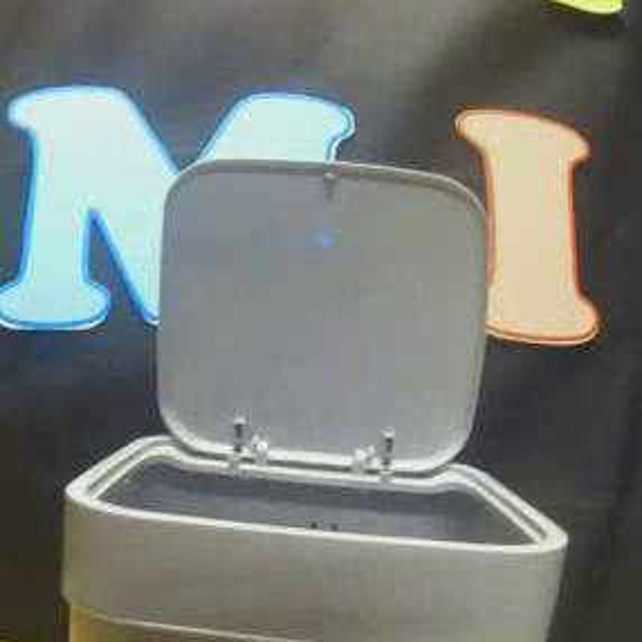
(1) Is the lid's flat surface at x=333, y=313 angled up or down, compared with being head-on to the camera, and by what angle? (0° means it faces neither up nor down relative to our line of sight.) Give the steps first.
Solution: Normal (right, down, forward): x=0.11, y=0.05, z=-0.99
Result: 2 deg down
